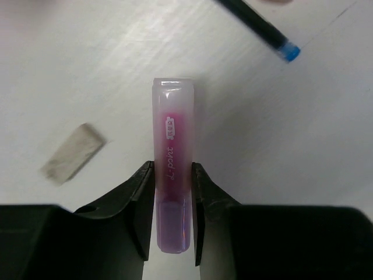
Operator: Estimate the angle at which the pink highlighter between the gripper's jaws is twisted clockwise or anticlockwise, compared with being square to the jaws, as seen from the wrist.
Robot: clockwise by 1°
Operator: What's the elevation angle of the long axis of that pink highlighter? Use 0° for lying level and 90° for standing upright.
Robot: 8°
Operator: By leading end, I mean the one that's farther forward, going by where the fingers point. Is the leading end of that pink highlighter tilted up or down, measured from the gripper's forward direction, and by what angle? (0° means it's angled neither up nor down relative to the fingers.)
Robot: up by 52°
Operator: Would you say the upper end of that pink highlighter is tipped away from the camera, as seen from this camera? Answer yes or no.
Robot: no
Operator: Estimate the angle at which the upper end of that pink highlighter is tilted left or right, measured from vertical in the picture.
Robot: 0°
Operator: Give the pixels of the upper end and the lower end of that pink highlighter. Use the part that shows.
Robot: 173,78 and 173,253
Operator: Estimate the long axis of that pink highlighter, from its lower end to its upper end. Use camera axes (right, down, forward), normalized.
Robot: [0.02, -0.98, -0.22]
